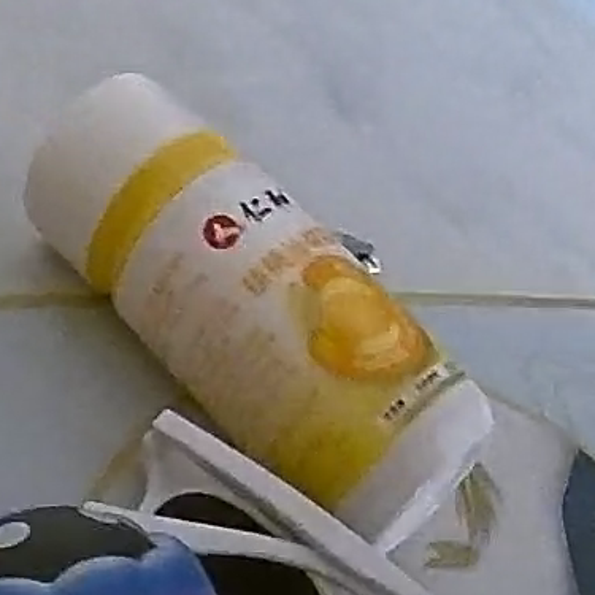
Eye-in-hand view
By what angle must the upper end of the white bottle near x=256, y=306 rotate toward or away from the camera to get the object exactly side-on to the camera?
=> Turn it toward the camera by 20 degrees.
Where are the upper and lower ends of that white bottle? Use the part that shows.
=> x=57, y=121 and x=437, y=506
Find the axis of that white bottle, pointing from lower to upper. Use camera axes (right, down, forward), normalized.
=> (-0.70, -0.65, 0.31)
